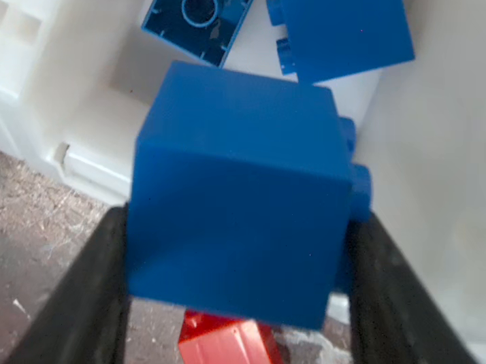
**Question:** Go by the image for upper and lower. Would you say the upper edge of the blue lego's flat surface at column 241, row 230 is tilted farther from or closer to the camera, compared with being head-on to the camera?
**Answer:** closer

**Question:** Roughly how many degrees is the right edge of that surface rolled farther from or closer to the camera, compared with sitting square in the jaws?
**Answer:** 4° closer

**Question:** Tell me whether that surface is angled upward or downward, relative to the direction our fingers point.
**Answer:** up

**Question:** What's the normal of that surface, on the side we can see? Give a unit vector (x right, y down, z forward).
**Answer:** [-0.04, 0.50, -0.87]

